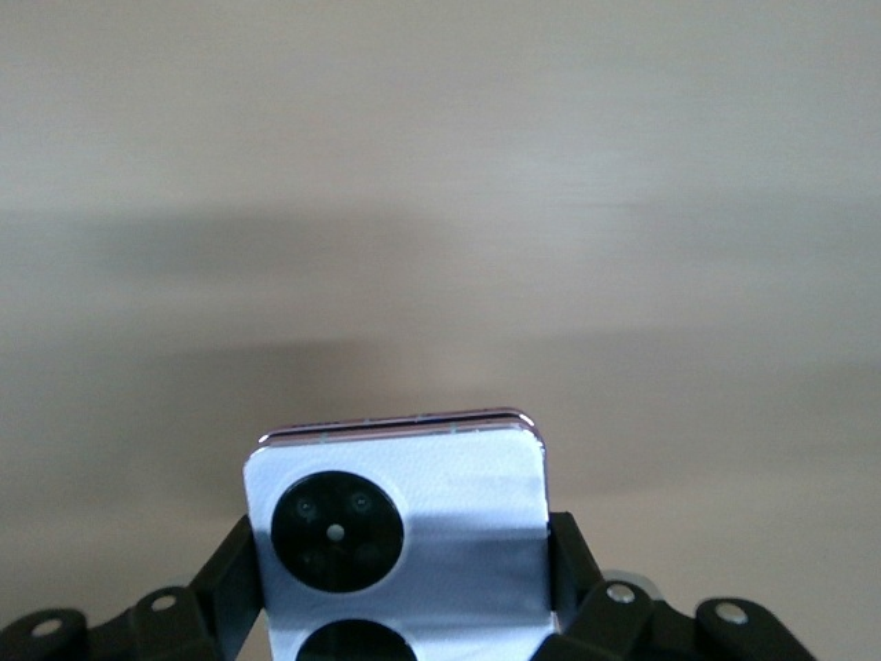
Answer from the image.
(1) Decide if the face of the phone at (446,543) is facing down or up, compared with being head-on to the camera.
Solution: Down.
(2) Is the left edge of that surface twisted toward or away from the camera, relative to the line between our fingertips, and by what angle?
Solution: Toward the camera by 2 deg.
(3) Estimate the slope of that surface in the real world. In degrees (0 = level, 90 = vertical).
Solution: 6 deg.
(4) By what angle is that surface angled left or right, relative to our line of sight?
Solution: Right by 3 deg.
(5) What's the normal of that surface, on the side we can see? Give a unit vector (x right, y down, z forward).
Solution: (0.03, 0.10, -0.99)
